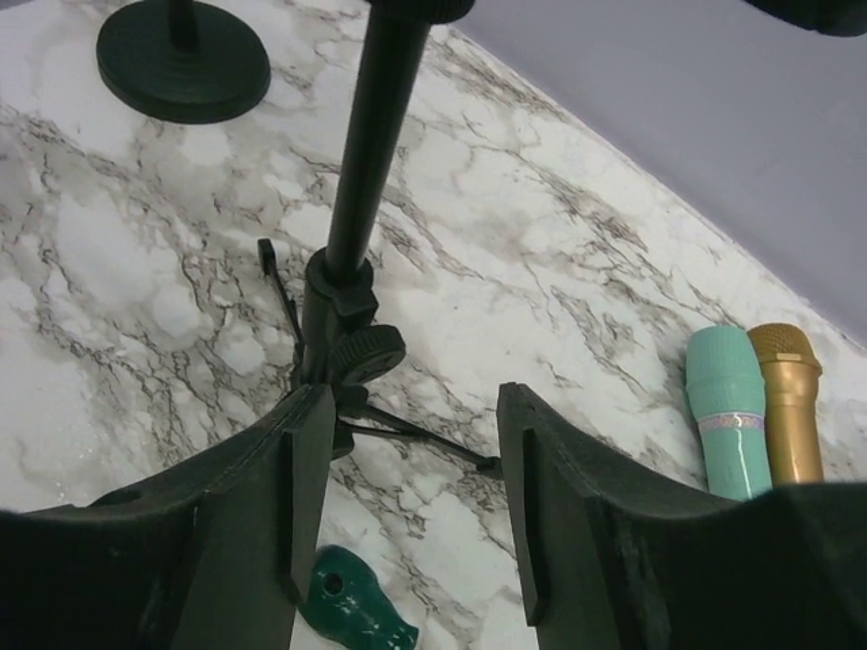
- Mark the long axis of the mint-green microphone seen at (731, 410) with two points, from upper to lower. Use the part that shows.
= (718, 326) and (744, 499)
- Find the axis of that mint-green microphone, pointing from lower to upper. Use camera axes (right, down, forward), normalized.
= [0.07, -0.92, 0.39]
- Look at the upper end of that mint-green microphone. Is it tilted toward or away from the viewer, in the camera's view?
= away
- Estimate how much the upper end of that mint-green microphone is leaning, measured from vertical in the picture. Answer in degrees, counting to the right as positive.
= -9
